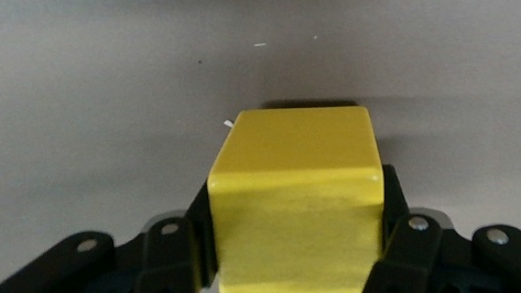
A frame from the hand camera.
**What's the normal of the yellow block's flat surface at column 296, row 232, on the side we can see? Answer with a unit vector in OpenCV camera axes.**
(-0.11, 0.45, -0.88)

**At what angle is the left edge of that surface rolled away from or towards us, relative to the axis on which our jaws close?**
towards us by 2°

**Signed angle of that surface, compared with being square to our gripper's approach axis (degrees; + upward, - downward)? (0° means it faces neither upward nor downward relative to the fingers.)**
-5

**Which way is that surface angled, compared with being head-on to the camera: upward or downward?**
downward

